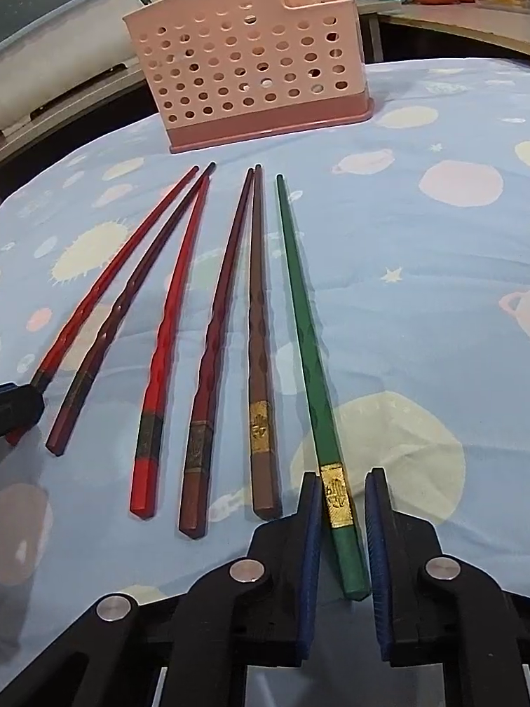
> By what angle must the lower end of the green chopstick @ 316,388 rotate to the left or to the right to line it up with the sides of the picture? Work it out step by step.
Ends: lower 358,600; upper 279,175
Result: Turn it to the left by 11°
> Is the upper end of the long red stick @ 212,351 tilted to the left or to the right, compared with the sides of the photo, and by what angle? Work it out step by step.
Ends: upper 251,168; lower 191,538
Result: To the right by 9°
